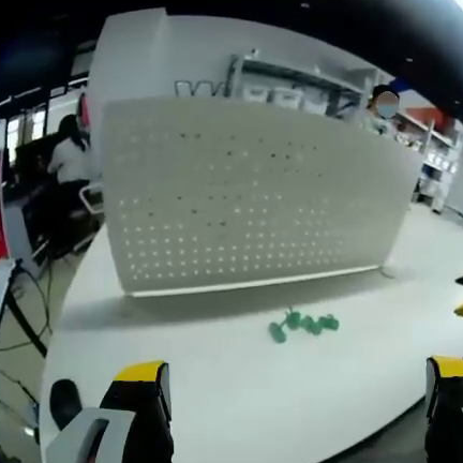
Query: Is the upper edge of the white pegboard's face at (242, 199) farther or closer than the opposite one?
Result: closer
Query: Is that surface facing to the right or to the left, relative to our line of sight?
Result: right
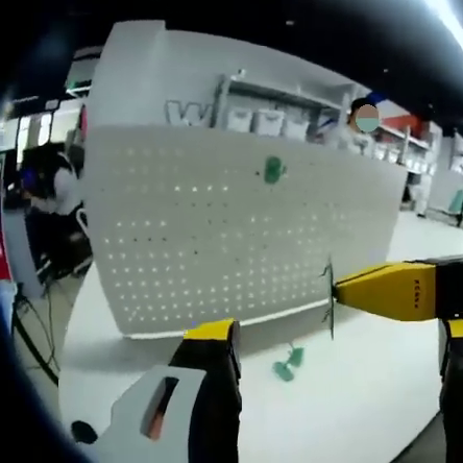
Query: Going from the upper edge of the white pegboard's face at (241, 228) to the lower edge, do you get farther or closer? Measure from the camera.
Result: farther
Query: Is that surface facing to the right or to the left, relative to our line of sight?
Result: right
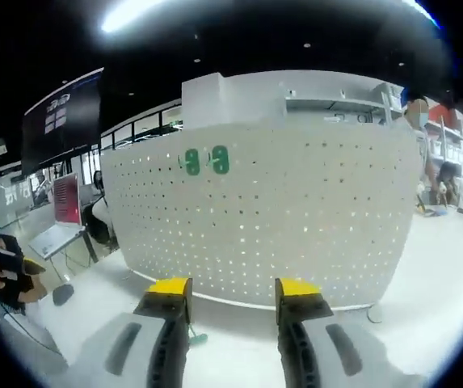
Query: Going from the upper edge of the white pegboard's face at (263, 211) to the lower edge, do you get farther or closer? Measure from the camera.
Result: farther
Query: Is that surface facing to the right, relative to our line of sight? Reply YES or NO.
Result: NO
